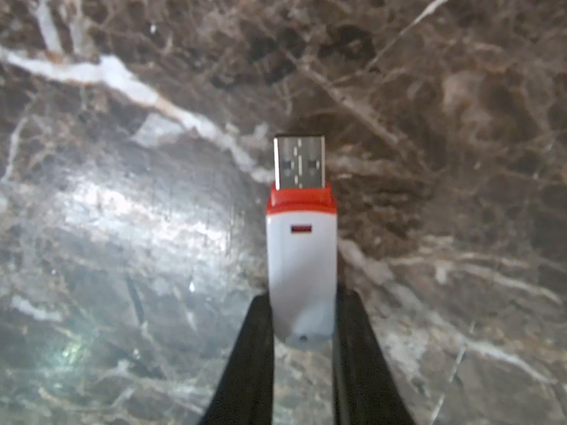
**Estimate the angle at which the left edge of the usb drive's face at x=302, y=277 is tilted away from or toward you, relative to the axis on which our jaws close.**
Away by 1°

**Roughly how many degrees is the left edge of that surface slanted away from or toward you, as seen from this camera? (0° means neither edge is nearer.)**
Away by 3°

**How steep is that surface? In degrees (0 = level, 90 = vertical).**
2°

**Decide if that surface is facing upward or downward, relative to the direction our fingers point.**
Up

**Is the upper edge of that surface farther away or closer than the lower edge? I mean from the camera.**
Closer

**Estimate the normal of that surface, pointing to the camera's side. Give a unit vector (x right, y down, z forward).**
(-0.09, 0.49, -0.87)

